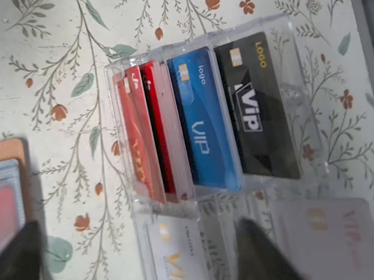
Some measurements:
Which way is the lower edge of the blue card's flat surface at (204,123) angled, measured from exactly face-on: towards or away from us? Away.
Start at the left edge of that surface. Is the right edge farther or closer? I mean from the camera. Closer.
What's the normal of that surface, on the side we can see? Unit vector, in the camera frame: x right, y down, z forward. (-0.72, 0.25, -0.64)
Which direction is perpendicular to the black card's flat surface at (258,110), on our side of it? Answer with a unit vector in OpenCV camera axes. (-0.75, 0.26, -0.61)
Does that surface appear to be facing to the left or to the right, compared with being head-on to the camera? Left.
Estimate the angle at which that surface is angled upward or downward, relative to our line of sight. 16° down.
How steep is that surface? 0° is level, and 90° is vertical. 77°.
